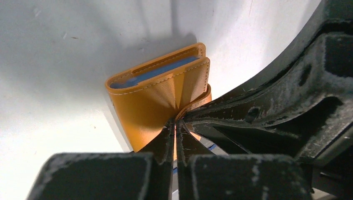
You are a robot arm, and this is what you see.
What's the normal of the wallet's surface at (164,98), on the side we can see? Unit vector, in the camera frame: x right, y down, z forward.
(0.51, 0.56, -0.65)
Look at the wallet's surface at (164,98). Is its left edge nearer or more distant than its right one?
Nearer.
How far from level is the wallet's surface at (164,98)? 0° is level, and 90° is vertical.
2°.
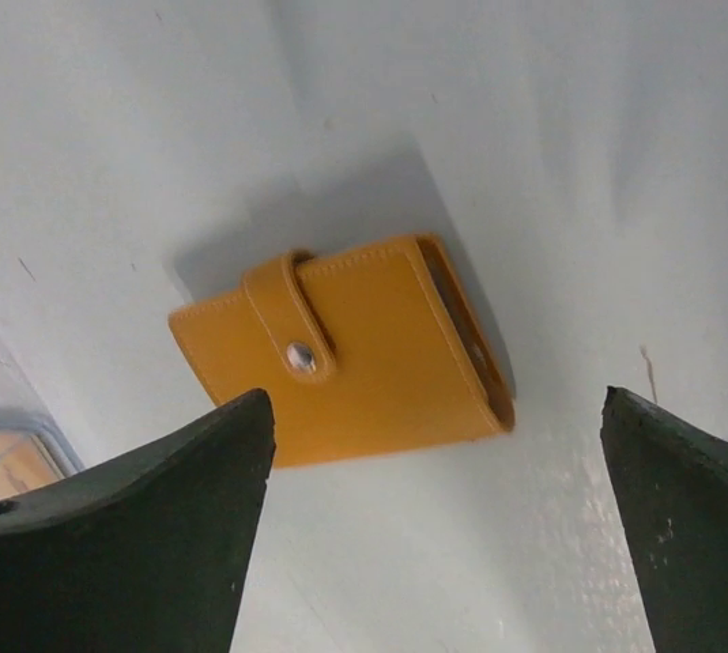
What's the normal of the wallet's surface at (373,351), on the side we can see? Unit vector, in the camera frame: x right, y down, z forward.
(-0.37, 0.51, -0.78)
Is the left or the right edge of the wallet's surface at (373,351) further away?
Left.
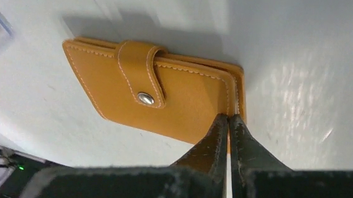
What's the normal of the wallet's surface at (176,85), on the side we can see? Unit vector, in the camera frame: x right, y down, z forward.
(-0.44, 0.72, -0.54)
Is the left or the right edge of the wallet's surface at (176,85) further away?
Left.
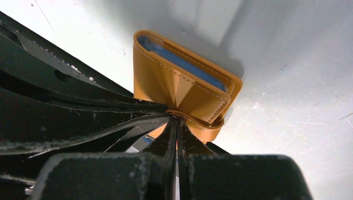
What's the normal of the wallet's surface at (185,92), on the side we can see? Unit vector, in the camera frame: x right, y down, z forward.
(-0.44, 0.66, -0.61)
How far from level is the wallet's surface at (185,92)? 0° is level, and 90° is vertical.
4°.
